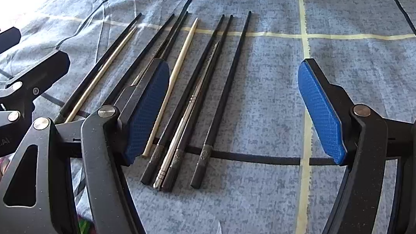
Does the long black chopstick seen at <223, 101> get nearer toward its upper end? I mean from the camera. No
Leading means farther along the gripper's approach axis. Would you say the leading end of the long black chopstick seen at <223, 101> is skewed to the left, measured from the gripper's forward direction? No
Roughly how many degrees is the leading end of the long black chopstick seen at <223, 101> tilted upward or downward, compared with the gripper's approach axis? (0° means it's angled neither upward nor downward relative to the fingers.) Up by 18°
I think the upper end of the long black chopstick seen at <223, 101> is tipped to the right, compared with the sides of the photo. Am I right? Yes
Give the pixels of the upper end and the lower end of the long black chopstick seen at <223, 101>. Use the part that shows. <250, 11> and <193, 188>
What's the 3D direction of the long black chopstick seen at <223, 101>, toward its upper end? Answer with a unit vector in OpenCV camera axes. [0.29, -0.84, 0.47]
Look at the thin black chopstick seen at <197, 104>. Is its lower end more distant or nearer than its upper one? Nearer
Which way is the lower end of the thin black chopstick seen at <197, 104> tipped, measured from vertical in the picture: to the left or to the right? Left
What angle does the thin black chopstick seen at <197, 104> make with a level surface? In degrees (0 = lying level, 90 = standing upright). 0°
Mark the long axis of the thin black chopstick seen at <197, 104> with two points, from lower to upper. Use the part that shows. <165, 191> and <231, 14>
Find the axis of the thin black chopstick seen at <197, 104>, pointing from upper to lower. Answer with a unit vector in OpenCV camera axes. [-0.27, 0.84, -0.47]
